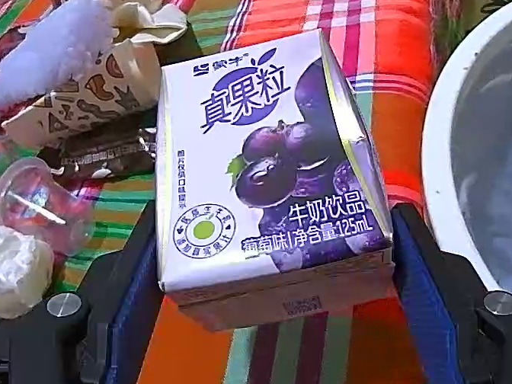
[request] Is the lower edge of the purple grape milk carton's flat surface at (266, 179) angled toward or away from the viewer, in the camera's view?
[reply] Toward.
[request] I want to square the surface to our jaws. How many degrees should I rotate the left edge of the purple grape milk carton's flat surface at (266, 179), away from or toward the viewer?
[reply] Turn it 10° toward the viewer.
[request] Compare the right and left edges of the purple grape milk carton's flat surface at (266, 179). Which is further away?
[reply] Left.
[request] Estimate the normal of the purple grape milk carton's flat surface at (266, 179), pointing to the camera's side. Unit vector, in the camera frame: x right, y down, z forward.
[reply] (-0.19, -0.48, -0.86)
